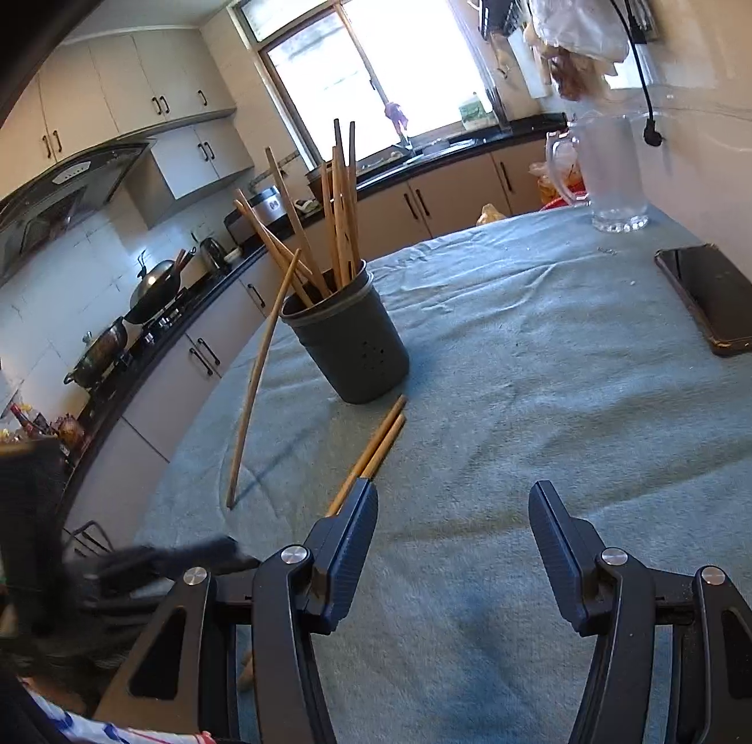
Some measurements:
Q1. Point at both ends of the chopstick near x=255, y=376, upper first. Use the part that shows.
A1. x=300, y=247 and x=229, y=510

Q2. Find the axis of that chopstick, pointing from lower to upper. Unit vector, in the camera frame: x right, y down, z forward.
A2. (0.30, -0.95, 0.02)

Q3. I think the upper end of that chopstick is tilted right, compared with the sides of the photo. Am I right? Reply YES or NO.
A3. YES

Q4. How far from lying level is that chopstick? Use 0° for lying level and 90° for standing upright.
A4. 33 degrees.

